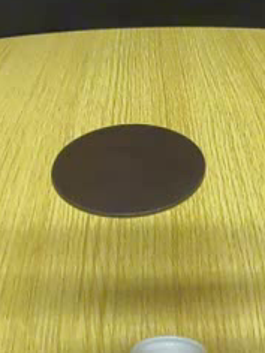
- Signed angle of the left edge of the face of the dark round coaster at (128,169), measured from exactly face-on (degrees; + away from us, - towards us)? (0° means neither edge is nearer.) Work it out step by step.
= Normal (right, down, forward): [-0.06, -0.73, -0.68]
Result: 5
